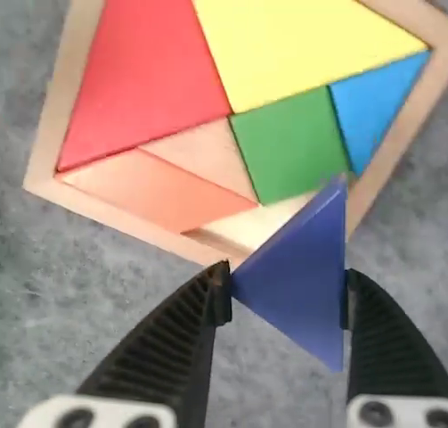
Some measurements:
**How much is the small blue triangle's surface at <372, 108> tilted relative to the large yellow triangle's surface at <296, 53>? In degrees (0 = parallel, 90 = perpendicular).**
1 degree

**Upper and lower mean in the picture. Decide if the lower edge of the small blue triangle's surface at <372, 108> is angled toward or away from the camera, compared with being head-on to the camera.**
away from the camera

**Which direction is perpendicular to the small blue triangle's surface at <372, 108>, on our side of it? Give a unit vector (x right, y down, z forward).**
x=-0.09, y=0.40, z=-0.91

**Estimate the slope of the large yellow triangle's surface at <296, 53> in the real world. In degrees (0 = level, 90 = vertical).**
3 degrees

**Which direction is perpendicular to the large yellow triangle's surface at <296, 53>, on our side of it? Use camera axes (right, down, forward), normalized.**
x=-0.12, y=0.39, z=-0.91

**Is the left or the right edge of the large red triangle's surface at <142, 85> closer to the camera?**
the right edge

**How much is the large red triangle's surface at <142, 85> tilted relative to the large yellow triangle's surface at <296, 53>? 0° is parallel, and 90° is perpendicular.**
3 degrees

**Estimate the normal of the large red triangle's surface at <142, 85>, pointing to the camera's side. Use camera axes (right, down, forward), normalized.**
x=-0.17, y=0.38, z=-0.91

